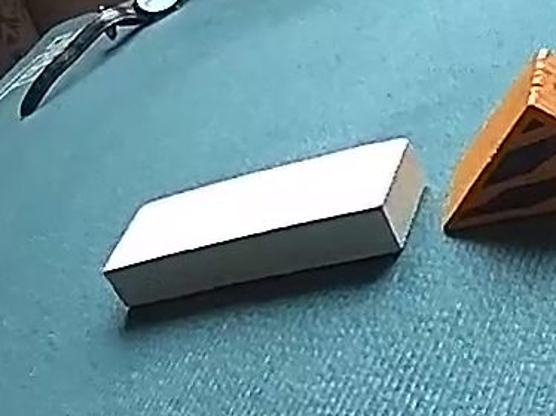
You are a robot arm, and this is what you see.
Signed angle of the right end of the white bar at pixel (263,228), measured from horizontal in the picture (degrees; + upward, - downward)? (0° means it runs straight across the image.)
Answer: 15
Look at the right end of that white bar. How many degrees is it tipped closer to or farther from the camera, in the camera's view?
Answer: 30 degrees closer to the camera
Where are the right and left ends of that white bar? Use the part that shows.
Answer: (426,188) and (104,274)
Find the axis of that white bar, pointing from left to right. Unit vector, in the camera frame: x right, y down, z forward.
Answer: x=0.86, y=-0.21, z=-0.47
